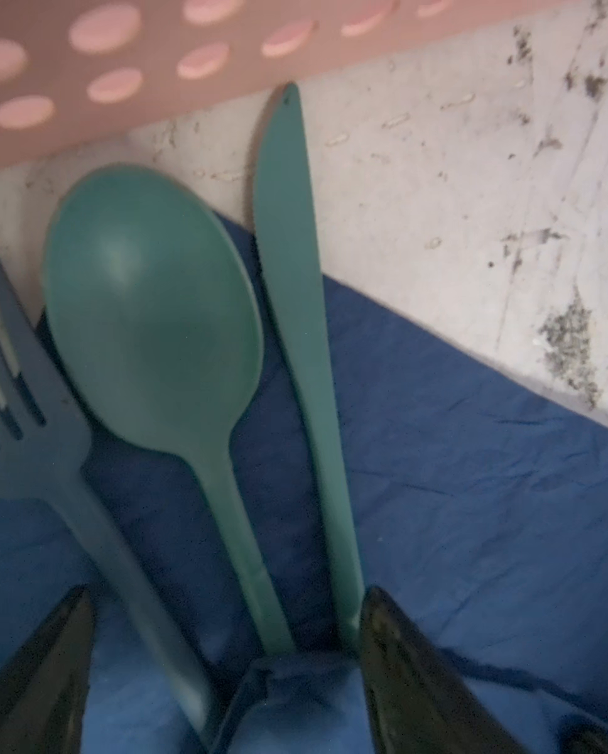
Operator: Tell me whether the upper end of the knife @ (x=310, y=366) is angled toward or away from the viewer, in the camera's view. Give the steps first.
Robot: Ends: upper (x=259, y=94); lower (x=361, y=646)
Axis, lower to upper (right, down, forward): (-0.19, -0.97, -0.15)
Result: toward
